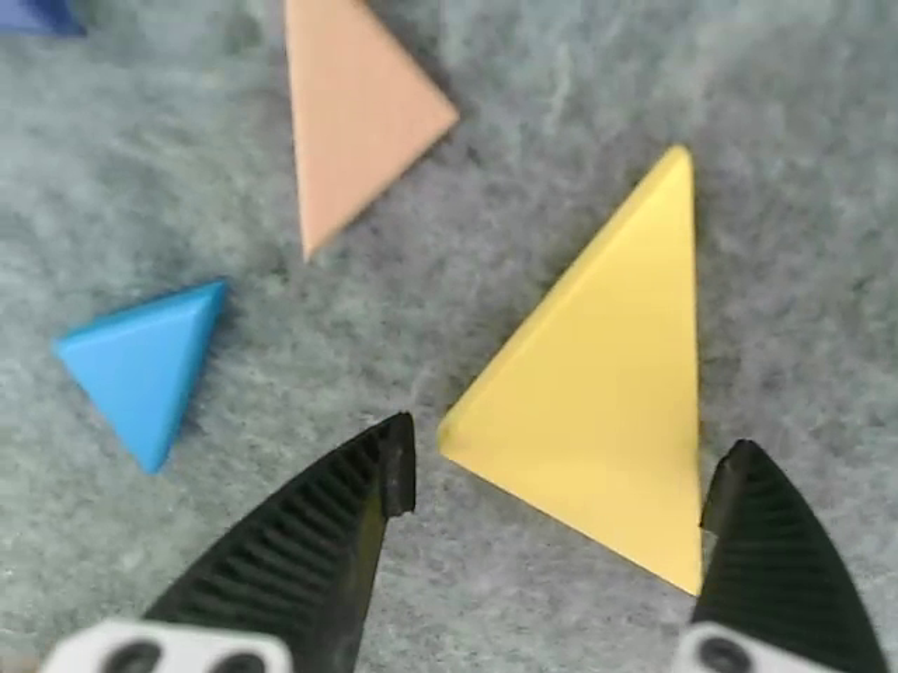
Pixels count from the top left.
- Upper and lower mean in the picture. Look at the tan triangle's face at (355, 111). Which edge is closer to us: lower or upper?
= the upper edge
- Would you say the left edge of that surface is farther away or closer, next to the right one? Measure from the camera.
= farther away
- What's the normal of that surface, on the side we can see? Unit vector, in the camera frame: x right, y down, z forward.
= [-0.13, 0.47, -0.87]
